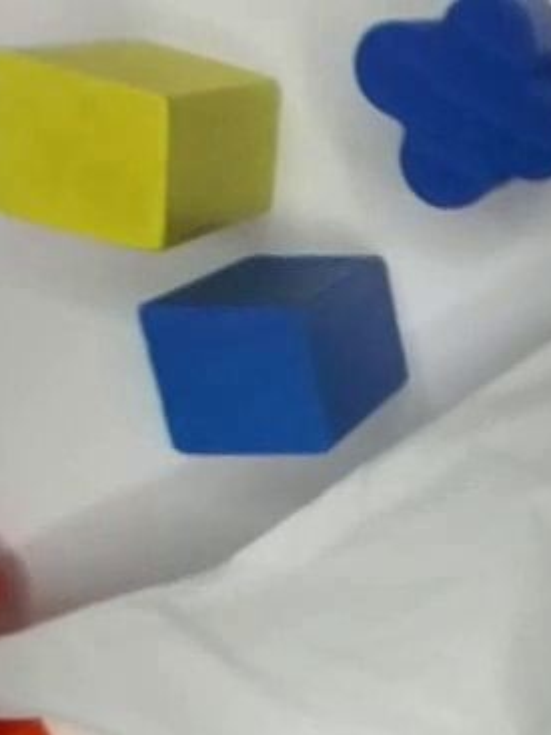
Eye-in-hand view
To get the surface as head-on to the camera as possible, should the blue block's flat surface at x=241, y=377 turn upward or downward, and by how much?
Turn it up by 17 degrees.
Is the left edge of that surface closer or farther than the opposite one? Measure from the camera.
Farther.
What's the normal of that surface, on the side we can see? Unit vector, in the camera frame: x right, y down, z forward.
x=-0.28, y=0.26, z=-0.92
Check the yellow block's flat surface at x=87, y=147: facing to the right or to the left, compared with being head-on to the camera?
Left.
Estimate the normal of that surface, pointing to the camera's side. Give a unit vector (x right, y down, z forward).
x=-0.29, y=0.23, z=-0.93
